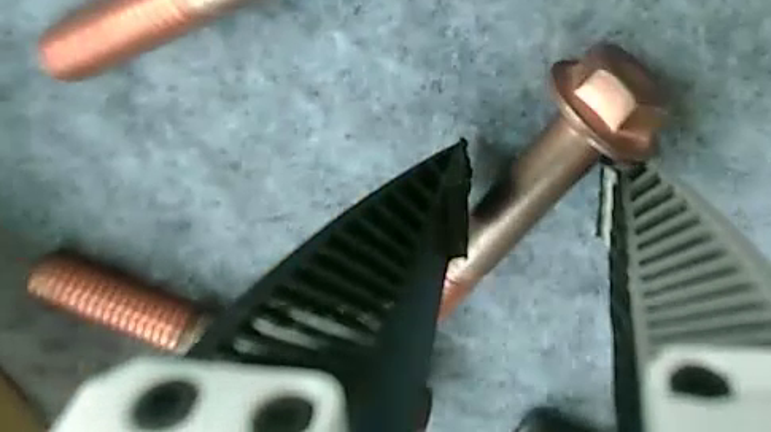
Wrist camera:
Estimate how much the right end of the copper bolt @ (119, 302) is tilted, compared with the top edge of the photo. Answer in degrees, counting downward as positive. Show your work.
Ends: right (200, 336); left (33, 266)
Result: 23
